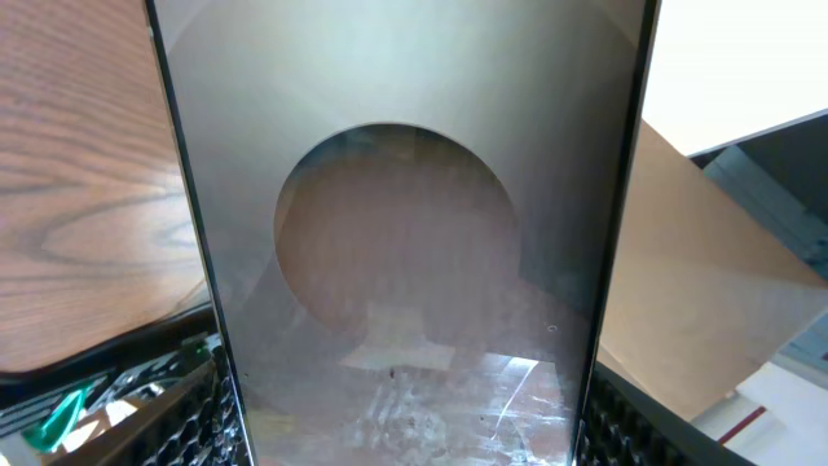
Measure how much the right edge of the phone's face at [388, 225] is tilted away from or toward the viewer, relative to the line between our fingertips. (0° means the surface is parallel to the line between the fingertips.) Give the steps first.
Normal (right, down, forward): (-0.05, 0.35, -0.94)
Line between the fingertips: (1.00, 0.01, -0.01)
Result: 2 deg toward
